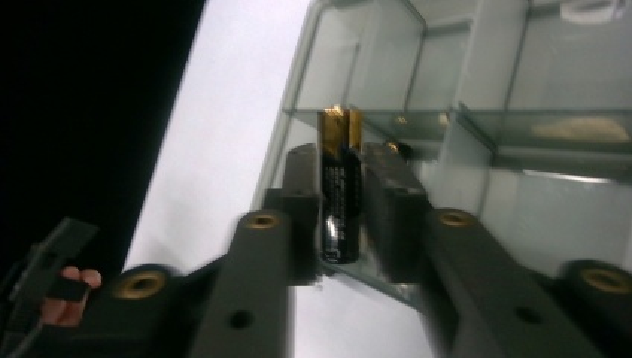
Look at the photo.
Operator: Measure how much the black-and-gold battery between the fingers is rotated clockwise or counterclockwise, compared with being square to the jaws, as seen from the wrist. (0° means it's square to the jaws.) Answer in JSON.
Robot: {"direction": "counterclockwise", "degrees": 2}
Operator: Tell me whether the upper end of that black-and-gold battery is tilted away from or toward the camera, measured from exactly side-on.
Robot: toward
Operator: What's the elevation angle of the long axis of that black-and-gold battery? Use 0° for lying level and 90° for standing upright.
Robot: 21°
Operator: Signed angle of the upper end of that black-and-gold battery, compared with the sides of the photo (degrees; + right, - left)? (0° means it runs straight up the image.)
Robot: -1
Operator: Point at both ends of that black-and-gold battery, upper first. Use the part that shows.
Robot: (x=339, y=106) and (x=341, y=263)
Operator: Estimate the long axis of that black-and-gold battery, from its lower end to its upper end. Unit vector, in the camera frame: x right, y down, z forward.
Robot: [-0.03, -0.98, -0.18]
